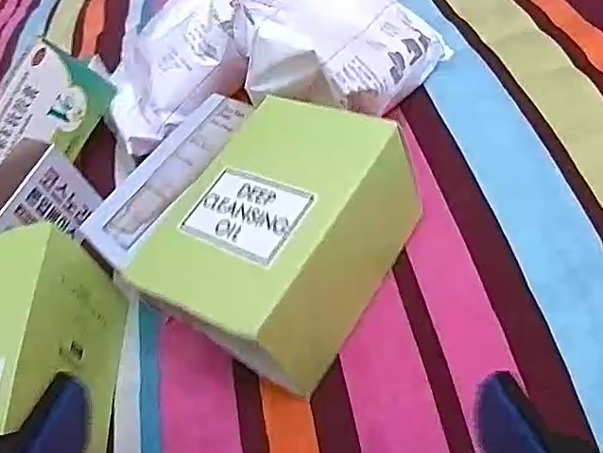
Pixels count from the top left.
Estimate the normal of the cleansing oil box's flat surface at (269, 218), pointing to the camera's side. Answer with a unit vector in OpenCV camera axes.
(-0.28, -0.57, -0.77)
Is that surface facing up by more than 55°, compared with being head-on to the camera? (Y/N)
N
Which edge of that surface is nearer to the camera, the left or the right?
right
